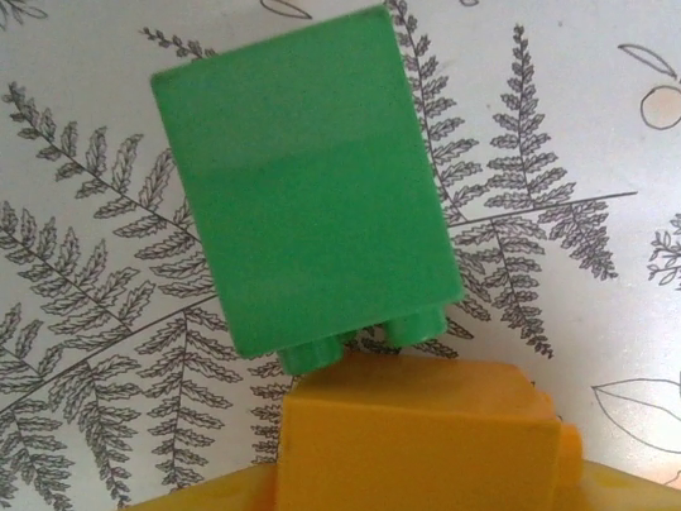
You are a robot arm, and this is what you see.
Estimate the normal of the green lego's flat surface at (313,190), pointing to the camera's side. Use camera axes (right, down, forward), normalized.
x=-0.16, y=0.04, z=-0.99

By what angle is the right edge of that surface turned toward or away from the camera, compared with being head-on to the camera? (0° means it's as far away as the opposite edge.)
12° toward the camera

